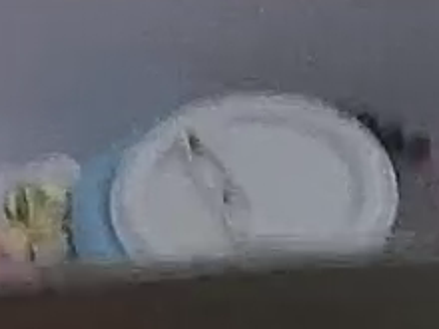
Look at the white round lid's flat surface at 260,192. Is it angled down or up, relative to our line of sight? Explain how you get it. Normal (right, down, forward): x=-0.05, y=-0.69, z=-0.72
Result: up
